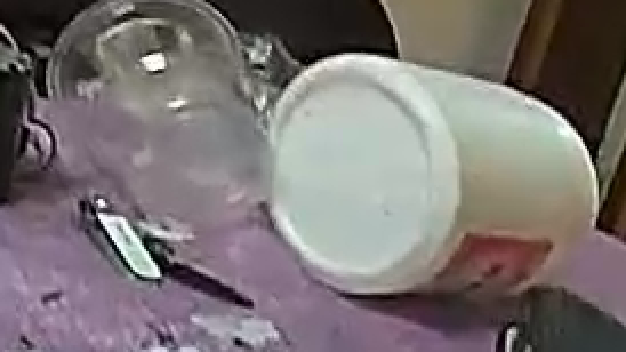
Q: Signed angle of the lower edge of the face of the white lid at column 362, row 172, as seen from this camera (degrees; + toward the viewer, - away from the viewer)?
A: 4
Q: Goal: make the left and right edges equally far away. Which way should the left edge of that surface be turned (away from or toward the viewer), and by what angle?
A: turn it 35° toward the viewer
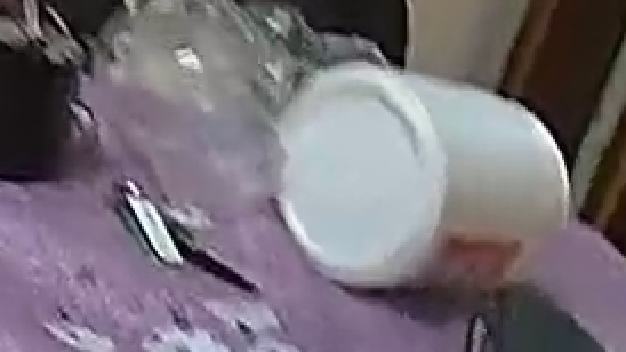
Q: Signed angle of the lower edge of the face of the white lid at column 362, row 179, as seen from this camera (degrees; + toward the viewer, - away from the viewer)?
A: 3
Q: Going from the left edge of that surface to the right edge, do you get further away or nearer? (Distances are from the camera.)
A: nearer
